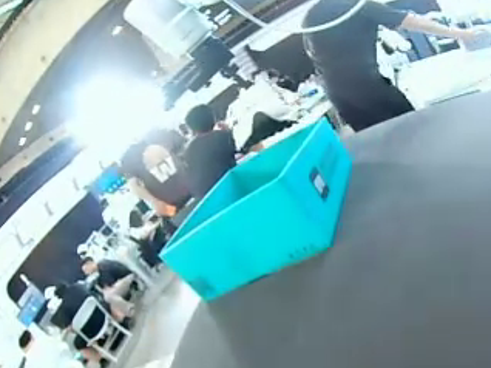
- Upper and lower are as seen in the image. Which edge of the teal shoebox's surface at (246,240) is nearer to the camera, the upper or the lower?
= Upper.
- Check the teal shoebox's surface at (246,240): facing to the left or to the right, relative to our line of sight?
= Left.
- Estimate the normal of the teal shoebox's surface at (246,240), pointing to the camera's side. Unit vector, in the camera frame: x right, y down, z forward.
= (-0.32, 0.45, -0.84)
